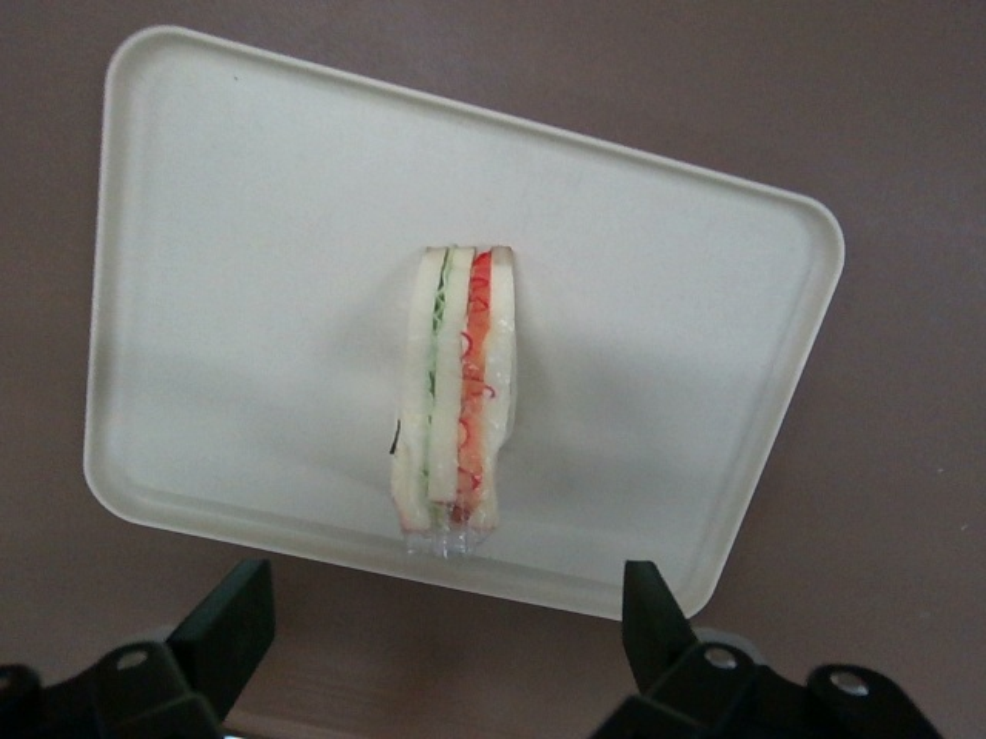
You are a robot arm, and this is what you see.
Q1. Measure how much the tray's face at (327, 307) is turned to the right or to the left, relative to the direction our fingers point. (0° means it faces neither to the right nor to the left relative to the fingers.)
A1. 0 degrees.

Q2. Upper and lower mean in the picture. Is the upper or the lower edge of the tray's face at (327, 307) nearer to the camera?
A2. The upper edge.

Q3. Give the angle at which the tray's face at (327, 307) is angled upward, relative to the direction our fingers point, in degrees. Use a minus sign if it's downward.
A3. -7

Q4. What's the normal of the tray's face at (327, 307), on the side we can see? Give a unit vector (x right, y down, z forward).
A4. x=0.00, y=0.26, z=-0.96

